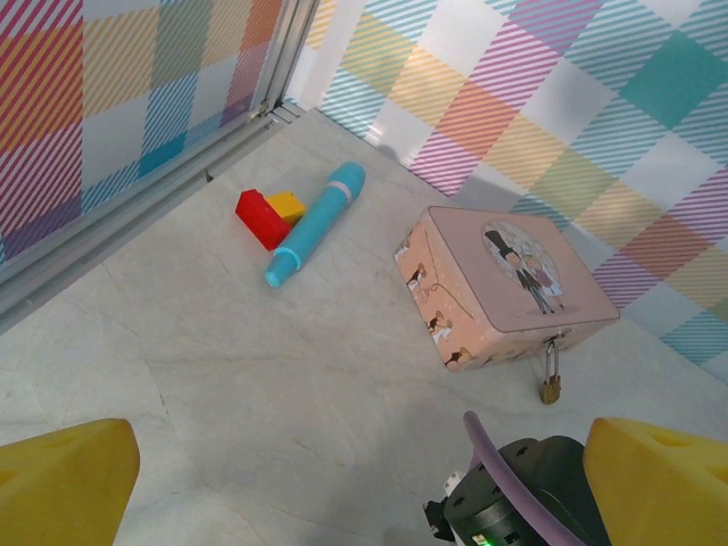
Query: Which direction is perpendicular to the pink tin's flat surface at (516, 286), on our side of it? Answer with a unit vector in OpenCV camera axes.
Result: [0.43, -0.60, -0.68]
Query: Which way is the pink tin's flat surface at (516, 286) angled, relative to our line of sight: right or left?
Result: right
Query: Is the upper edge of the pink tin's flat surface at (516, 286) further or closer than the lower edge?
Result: further
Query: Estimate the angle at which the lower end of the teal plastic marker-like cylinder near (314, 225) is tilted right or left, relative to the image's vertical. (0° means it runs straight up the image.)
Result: 37 degrees left
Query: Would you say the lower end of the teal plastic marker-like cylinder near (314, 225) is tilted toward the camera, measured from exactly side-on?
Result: yep
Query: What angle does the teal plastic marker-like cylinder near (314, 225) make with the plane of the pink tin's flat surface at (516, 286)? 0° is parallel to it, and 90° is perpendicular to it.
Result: 4 degrees
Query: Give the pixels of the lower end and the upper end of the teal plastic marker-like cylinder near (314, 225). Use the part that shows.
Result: (269, 284) and (360, 165)
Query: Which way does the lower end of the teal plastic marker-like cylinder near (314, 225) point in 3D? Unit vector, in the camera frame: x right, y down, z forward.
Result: [-0.35, 0.64, -0.68]
